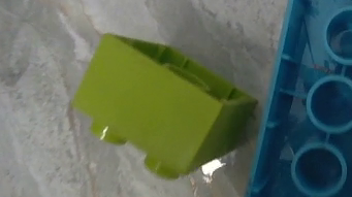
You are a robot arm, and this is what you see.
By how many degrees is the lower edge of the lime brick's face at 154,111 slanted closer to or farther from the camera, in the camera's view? farther from the camera by 4 degrees
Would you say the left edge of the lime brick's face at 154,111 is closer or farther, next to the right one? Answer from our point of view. farther
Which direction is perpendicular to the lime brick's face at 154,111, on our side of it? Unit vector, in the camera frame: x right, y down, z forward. (-0.41, 0.03, -0.91)
